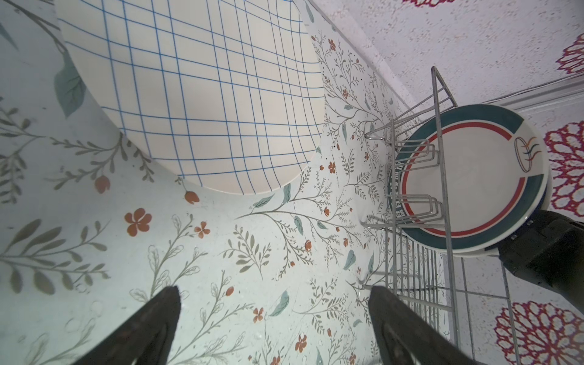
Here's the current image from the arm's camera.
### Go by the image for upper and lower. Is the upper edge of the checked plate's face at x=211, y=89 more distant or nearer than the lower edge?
more distant

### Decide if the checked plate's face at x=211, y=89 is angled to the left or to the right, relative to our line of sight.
right

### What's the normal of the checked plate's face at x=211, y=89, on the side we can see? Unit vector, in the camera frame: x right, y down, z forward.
x=0.68, y=-0.12, z=-0.72

